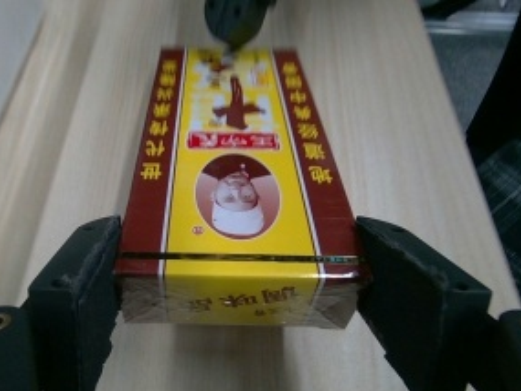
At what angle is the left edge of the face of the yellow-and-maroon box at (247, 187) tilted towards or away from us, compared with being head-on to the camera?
7° towards
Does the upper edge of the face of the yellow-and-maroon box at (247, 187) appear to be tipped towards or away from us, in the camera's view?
Away
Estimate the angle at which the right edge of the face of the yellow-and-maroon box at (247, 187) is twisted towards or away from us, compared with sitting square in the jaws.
0°
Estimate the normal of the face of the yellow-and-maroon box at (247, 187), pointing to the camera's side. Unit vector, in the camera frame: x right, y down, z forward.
(0.10, -0.70, -0.71)
